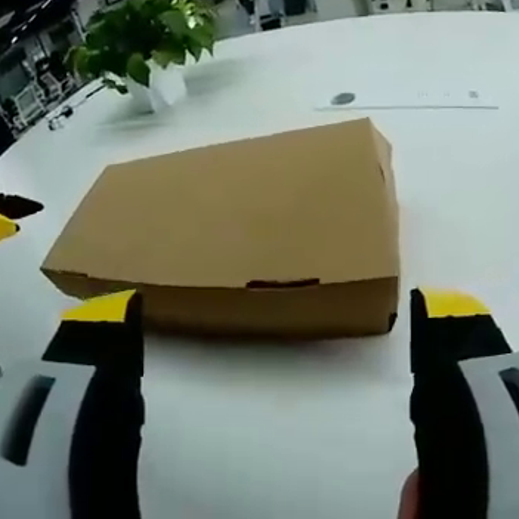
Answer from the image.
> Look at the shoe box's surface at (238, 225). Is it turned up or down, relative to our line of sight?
Up
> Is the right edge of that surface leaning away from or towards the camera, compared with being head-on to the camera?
Towards
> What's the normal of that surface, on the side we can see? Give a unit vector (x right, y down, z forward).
x=-0.32, y=-0.56, z=-0.76
